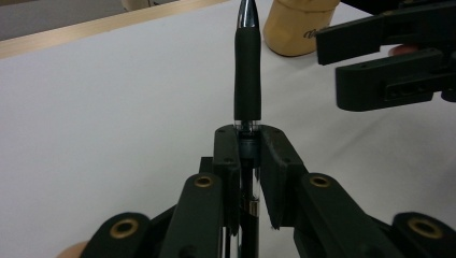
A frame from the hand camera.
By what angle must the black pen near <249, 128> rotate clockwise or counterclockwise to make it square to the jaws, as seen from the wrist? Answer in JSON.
{"turn": "CW", "degrees": 1}
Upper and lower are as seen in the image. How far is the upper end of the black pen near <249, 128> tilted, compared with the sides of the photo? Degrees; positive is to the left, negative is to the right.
1
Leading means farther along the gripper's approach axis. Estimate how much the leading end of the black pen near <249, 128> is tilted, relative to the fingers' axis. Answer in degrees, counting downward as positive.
-74
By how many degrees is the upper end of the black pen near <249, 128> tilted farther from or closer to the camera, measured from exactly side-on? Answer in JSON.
{"direction": "closer", "degrees": 2}
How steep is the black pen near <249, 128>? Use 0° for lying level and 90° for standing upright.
42°
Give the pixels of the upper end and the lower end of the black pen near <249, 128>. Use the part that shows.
<247, 0> and <251, 257>
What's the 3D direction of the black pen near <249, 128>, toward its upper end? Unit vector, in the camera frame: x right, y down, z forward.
x=-0.02, y=-1.00, z=-0.03
